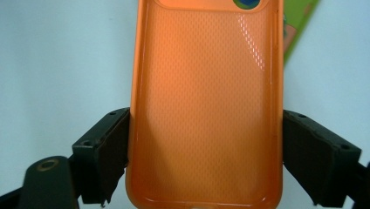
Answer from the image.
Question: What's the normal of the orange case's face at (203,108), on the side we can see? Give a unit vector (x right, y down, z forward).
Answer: (0.01, -0.13, -0.99)

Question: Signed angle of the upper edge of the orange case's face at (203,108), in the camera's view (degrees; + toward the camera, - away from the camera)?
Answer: -6

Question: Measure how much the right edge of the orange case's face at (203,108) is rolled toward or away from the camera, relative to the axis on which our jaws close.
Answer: 0°

